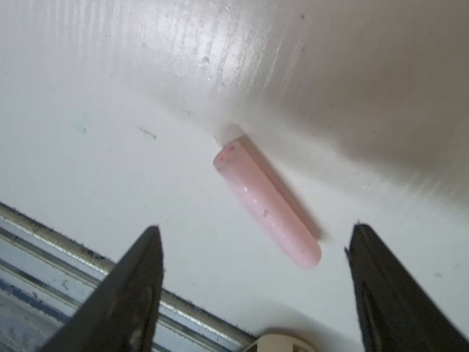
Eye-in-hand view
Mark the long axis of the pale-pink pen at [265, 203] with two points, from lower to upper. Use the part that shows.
[314, 268] and [223, 146]
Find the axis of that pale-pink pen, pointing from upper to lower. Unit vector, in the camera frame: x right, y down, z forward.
[0.60, 0.72, 0.35]
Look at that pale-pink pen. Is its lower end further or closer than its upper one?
further
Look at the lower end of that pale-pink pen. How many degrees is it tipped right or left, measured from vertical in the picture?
37° right
